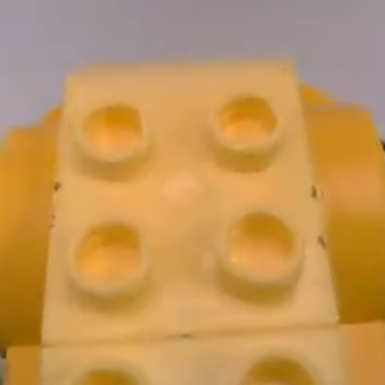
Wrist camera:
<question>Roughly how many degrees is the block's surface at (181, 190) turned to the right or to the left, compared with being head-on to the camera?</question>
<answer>3° left</answer>
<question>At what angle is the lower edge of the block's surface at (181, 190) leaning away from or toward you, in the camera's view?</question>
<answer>29° toward</answer>
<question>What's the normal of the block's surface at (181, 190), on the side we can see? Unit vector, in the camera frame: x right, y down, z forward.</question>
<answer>(-0.04, -0.49, -0.87)</answer>
